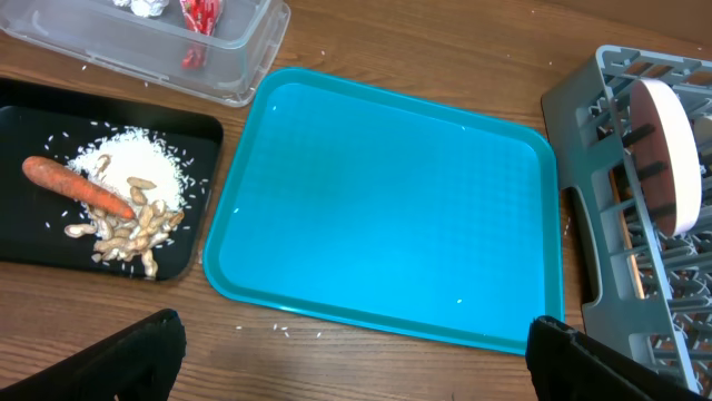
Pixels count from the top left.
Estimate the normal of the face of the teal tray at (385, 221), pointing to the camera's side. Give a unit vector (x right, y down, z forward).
(0.17, -0.36, -0.92)
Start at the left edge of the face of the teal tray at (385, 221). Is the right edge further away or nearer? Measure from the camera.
further away
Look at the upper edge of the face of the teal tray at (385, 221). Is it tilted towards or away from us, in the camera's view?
away
